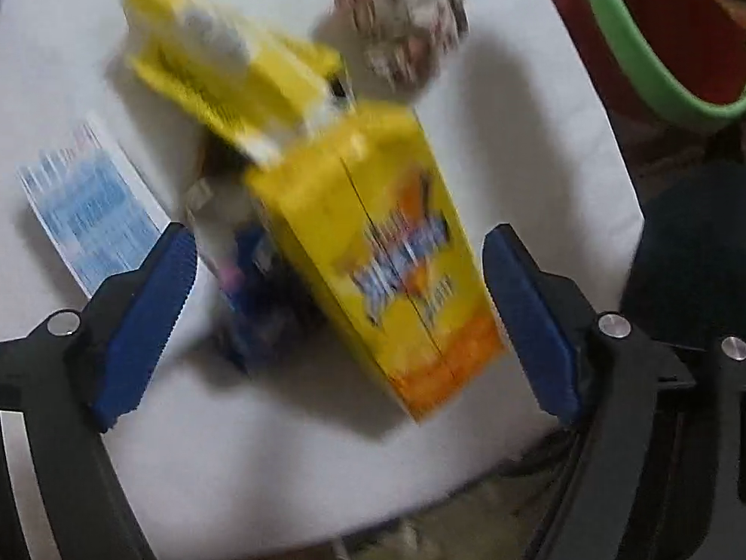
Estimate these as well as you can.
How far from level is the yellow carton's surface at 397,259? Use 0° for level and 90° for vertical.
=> 25 degrees
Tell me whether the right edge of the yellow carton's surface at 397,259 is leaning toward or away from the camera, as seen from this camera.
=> away from the camera
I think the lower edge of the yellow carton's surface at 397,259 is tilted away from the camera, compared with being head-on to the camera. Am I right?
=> yes
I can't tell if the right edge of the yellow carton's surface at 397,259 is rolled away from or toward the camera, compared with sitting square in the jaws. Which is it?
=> away from the camera
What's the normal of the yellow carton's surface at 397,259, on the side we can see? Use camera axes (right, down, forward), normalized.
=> x=0.52, y=0.29, z=-0.80
